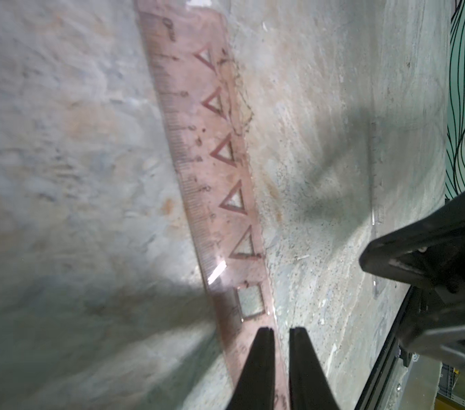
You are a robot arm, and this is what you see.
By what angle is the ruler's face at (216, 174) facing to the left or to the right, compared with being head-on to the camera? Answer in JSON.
{"direction": "right", "degrees": 32}
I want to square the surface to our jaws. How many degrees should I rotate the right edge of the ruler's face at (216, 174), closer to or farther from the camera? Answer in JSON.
{"turn": "closer", "degrees": 47}
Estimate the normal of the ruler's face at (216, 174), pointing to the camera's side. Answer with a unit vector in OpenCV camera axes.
(0.58, 0.07, -0.81)
